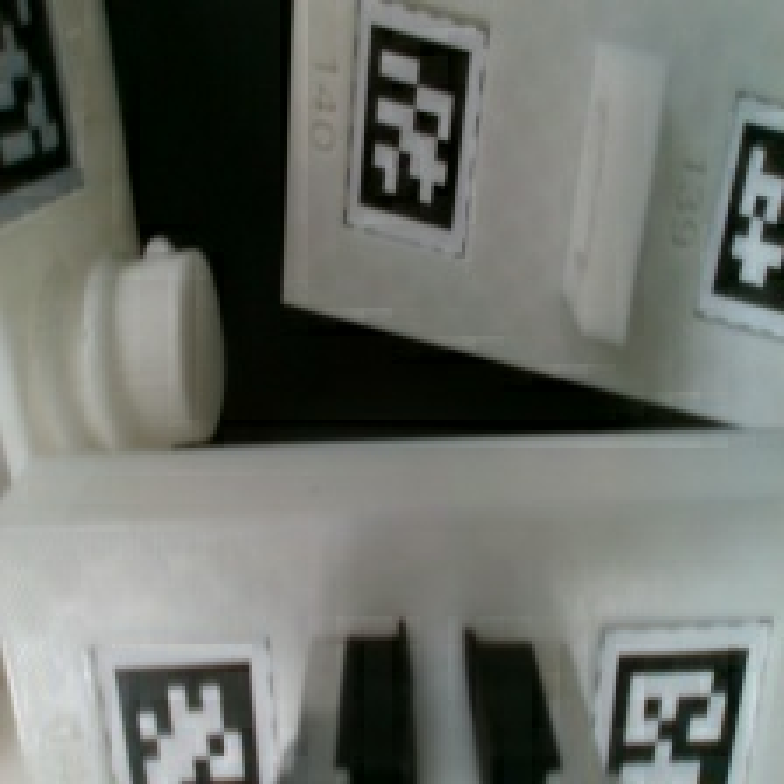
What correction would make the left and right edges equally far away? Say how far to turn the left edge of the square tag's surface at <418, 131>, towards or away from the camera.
Turn it 1° towards the camera
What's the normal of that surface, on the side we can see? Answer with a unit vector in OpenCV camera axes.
(-0.06, 0.31, -0.95)
